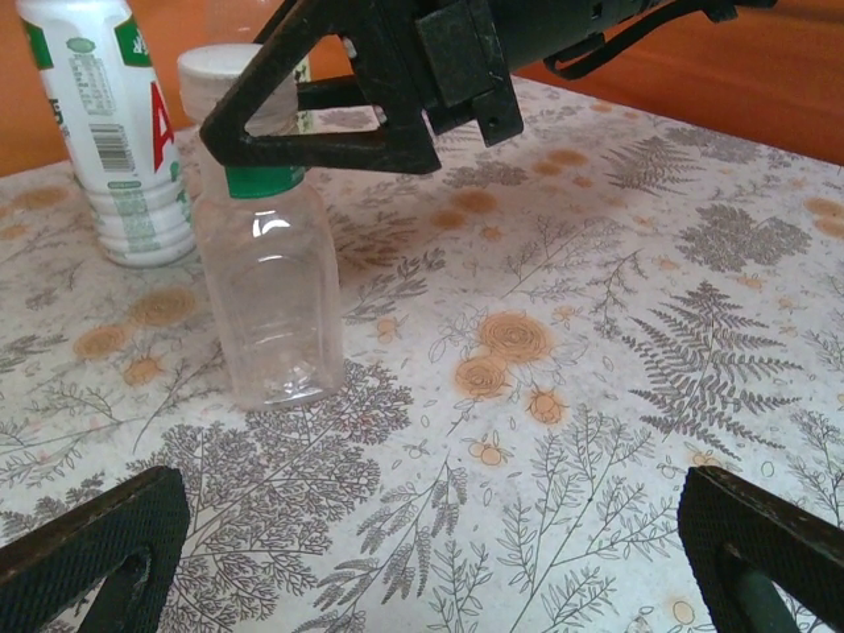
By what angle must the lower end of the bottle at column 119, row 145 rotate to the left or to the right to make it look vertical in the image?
turn it 17° to the left

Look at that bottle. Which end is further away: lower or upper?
the lower end

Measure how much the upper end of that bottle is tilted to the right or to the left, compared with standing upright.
3° to the right

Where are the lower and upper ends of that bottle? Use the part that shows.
column 154, row 266 and column 75, row 0

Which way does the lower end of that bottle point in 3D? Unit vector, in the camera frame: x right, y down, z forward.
(-0.06, 0.79, 0.61)

